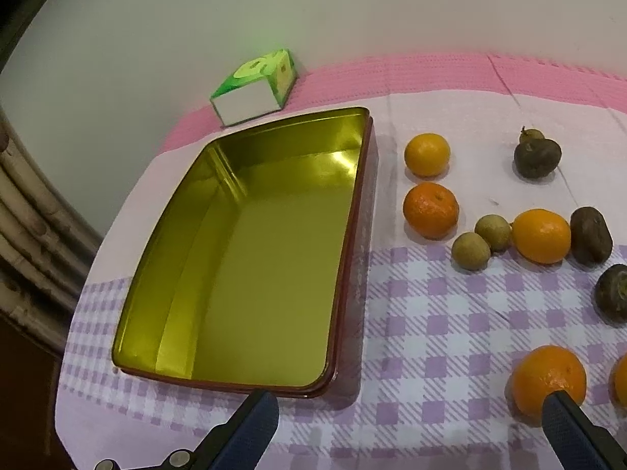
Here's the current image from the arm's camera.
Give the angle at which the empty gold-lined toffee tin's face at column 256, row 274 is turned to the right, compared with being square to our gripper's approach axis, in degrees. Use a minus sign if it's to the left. -6
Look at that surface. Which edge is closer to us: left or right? right
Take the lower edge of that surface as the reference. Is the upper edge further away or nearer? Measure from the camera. further away
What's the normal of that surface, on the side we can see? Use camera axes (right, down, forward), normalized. [-0.31, -0.61, -0.73]
